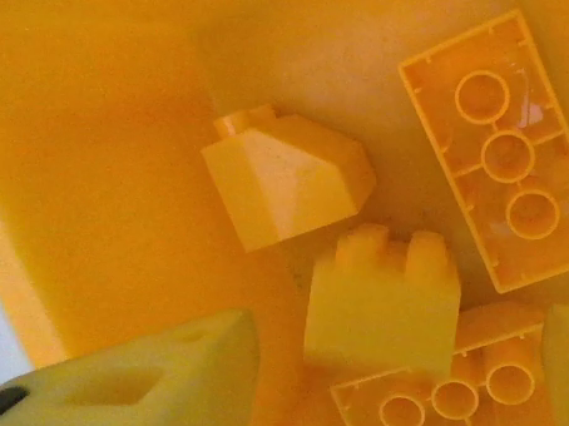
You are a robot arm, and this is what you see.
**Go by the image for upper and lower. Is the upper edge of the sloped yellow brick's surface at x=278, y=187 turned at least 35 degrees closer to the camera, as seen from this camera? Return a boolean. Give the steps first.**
Normal (right, down, forward): [-0.32, 0.35, -0.88]
Result: False

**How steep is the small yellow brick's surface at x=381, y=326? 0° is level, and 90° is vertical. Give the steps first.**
Normal (right, down, forward): [-0.25, 0.22, -0.94]
Up: [-0.30, 0.31, -0.90]
Result: 6 degrees.

